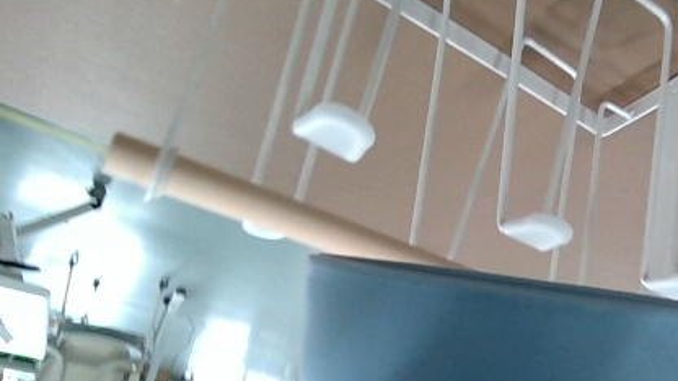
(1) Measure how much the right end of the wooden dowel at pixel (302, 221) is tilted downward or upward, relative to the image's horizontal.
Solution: 18 deg down
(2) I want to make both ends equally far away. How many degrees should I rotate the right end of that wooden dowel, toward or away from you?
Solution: Turn it 12 deg toward me
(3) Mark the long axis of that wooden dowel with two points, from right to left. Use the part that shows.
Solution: (465, 275) and (104, 156)
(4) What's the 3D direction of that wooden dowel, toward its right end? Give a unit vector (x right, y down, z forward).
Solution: [0.92, 0.32, 0.23]
